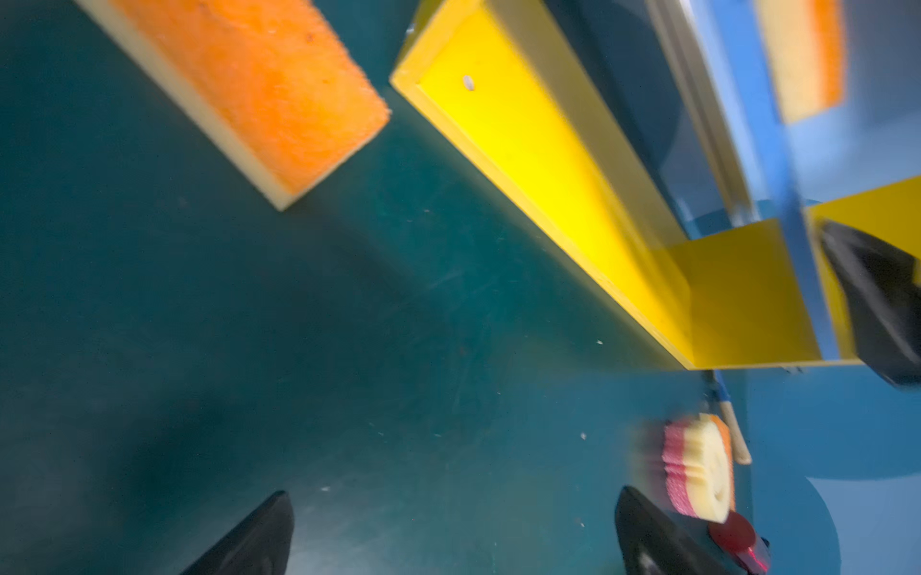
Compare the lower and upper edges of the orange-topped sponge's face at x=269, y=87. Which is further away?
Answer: The upper edge
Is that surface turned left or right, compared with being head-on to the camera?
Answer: Right
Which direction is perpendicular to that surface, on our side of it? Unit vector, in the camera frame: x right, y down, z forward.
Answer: x=0.65, y=-0.17, z=-0.74
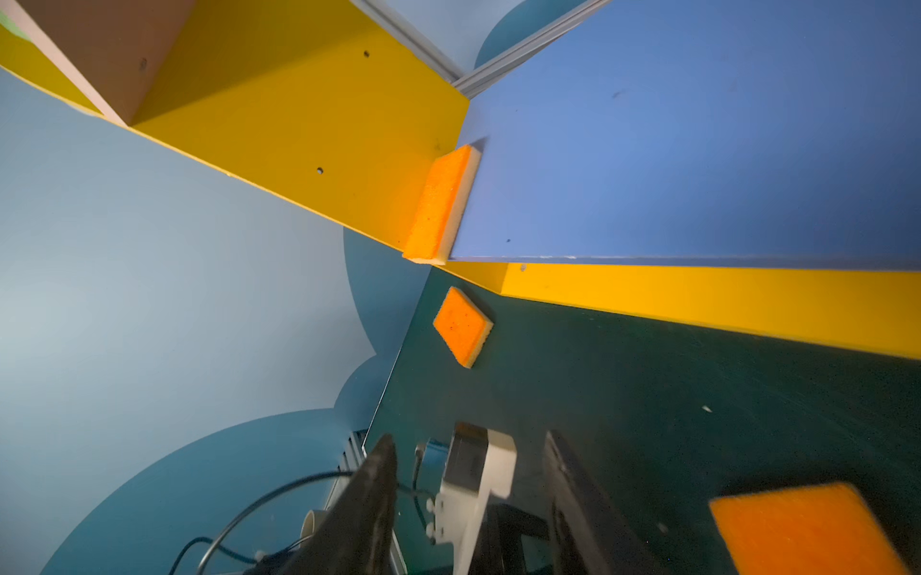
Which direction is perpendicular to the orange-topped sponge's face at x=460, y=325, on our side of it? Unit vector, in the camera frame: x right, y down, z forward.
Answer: x=-0.76, y=-0.31, z=-0.57
